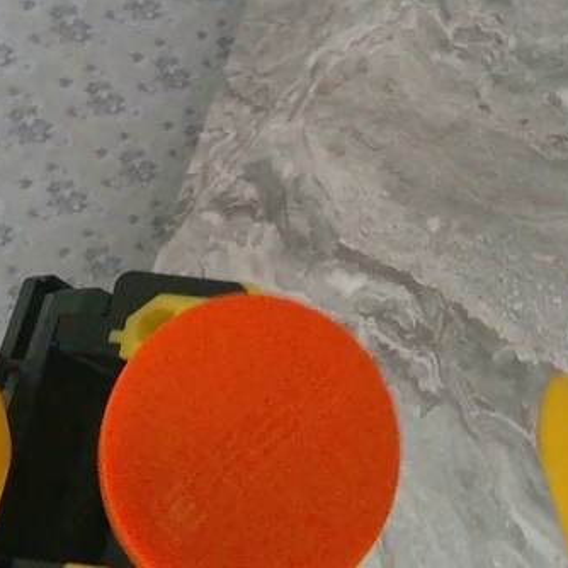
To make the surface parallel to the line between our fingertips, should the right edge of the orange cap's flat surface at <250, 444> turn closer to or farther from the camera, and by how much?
Turn it 8° closer to the camera

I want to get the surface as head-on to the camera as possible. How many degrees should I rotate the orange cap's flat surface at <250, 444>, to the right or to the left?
Turn it 6° to the left

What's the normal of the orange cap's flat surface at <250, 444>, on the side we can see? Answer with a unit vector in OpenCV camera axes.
x=0.14, y=-0.19, z=-0.97

